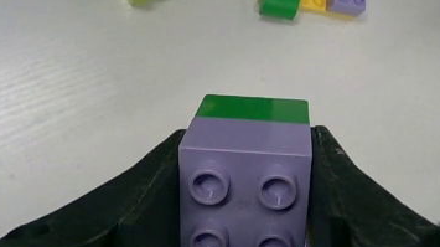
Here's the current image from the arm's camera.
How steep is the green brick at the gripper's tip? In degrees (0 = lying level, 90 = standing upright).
16°
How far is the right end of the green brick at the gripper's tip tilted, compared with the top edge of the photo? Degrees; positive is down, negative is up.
3
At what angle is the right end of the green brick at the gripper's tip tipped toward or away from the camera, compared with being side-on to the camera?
1° toward the camera
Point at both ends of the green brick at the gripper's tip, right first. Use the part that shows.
(308, 111) and (196, 106)
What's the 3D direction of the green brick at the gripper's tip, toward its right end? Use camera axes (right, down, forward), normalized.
[1.00, 0.05, -0.08]
